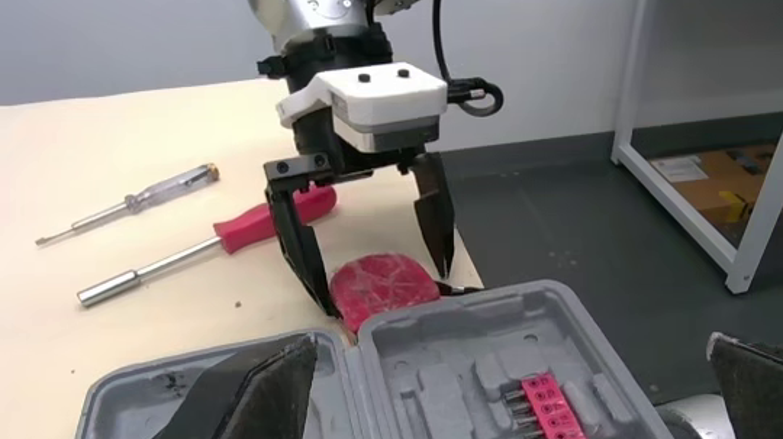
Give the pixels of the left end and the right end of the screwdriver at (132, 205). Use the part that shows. (36, 244) and (217, 170)
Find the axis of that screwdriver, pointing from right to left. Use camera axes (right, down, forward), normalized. [-0.79, 0.42, -0.44]
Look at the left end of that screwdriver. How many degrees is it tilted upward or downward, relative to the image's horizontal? 22° down
